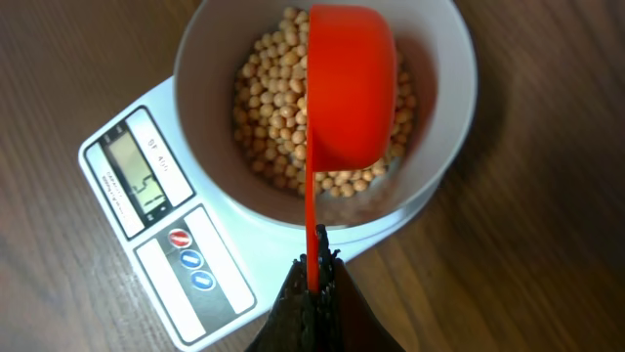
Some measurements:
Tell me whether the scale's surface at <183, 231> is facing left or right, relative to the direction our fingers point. Left.
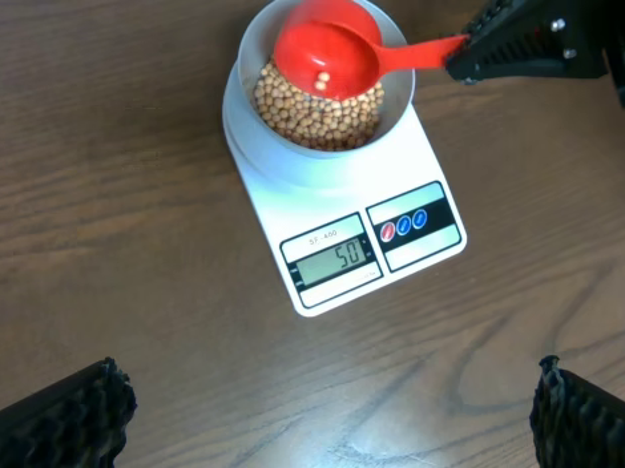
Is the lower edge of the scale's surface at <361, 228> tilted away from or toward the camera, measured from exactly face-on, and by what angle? Toward by 4°.
